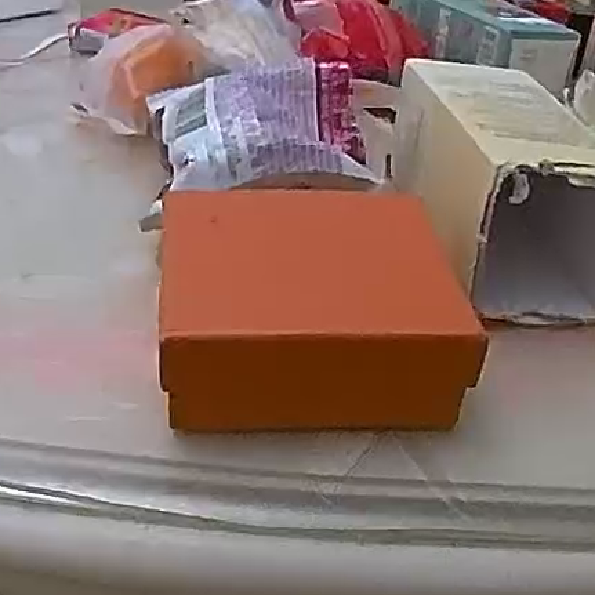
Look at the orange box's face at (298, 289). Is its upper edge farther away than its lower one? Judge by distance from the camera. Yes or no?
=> yes
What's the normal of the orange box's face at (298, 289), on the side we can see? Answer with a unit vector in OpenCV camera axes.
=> [0.07, -0.82, -0.57]
